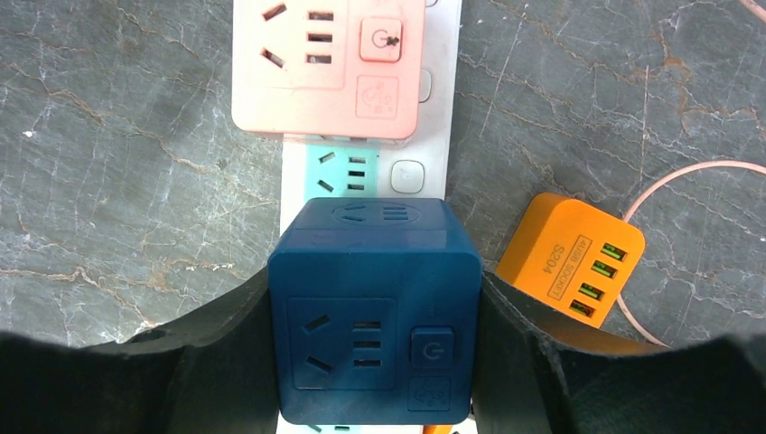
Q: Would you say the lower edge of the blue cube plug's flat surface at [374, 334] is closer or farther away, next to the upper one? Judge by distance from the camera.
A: farther away
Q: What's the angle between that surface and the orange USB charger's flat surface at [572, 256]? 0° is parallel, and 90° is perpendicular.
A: 7 deg
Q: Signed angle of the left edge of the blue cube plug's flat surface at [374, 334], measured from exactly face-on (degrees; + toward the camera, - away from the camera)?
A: -1
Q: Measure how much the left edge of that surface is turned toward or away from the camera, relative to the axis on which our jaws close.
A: 0 deg
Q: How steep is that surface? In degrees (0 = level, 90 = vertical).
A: 6 deg
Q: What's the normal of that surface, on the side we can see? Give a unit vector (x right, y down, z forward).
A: [0.00, 0.24, -0.97]
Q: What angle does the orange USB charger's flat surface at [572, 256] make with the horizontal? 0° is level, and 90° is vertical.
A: 1 deg
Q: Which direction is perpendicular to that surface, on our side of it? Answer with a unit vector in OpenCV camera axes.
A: [-0.02, 0.13, -0.99]
